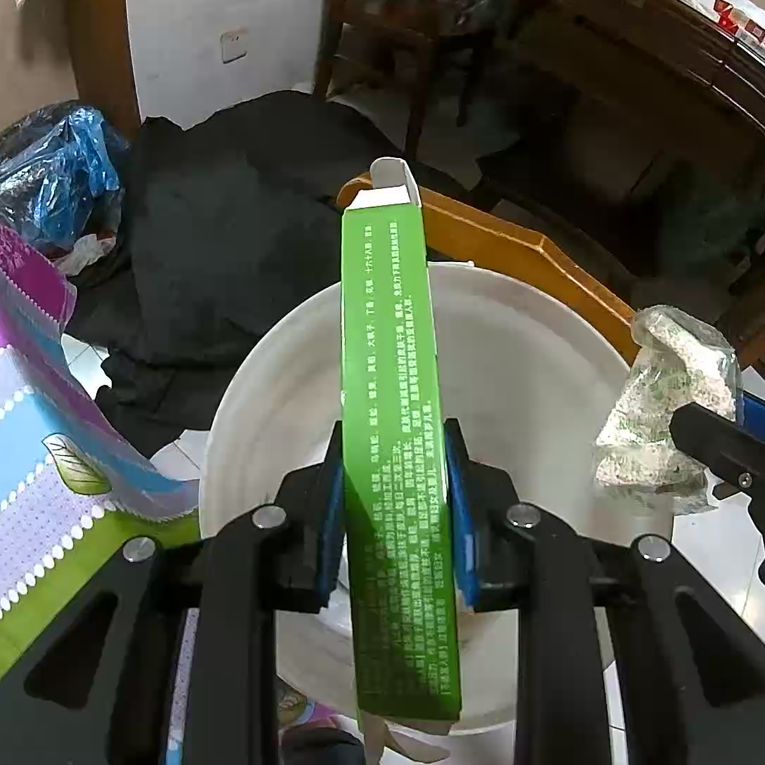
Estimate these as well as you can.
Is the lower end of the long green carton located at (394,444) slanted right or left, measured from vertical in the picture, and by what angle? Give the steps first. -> Ends: lower (410,723); upper (380,159)
Result: 3 degrees right.
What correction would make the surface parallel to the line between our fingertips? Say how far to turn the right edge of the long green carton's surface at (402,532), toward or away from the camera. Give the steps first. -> Normal (right, down, forward): (-0.11, -0.25, -0.96)
Line between the fingertips: (1.00, 0.01, -0.02)
Result: Turn it 5 degrees away from the camera.
